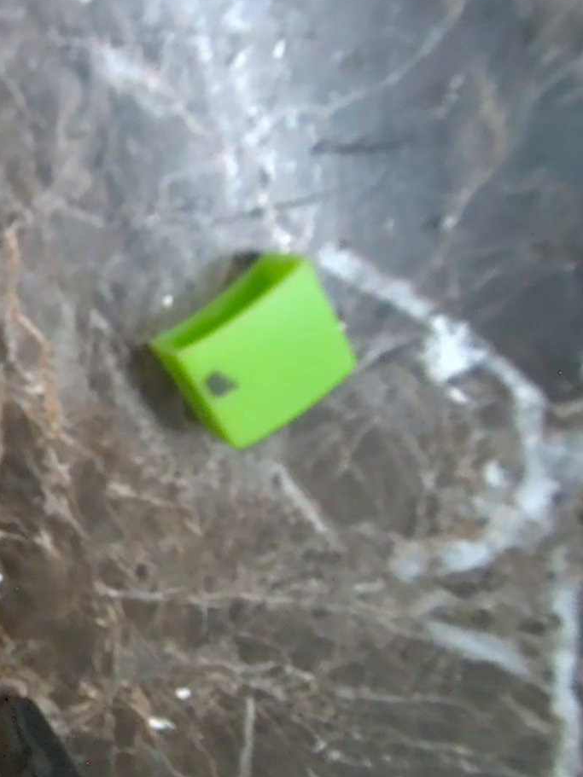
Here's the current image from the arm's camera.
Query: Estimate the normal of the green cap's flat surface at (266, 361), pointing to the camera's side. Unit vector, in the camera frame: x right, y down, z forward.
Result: [0.55, 0.28, -0.79]
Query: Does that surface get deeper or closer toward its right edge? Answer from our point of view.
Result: deeper
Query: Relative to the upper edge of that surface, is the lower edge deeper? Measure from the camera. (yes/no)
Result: yes
